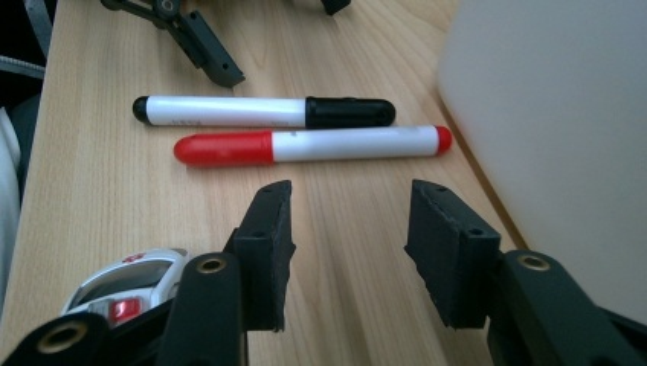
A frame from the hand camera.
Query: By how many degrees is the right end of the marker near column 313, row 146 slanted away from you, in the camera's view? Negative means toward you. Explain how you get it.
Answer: Ends: right column 450, row 141; left column 174, row 151
Axis, left to right (right, down, forward): (1.00, -0.05, 0.08)
Result: 4
